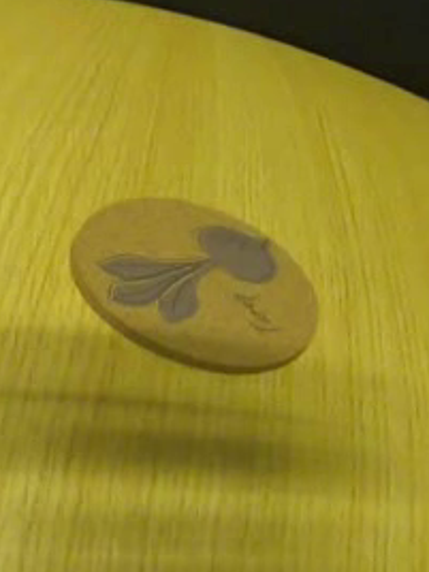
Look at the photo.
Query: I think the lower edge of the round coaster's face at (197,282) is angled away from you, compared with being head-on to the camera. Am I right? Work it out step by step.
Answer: Normal (right, down, forward): (0.38, -0.68, -0.63)
Result: no
